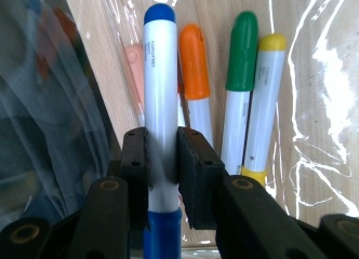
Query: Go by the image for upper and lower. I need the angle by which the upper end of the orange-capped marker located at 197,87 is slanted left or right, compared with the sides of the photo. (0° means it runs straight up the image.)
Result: 7 degrees left.
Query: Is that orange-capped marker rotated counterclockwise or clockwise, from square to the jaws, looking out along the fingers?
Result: Counterclockwise.
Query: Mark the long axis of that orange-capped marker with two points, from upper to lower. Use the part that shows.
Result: 189,24 and 203,145
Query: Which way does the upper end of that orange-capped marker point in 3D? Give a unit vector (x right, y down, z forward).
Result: [-0.13, -0.95, -0.28]
